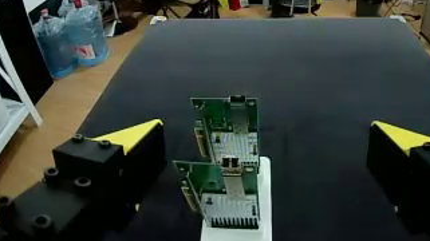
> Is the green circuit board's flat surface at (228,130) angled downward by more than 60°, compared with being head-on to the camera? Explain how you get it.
Normal (right, down, forward): [-0.13, 0.71, -0.69]
Result: no
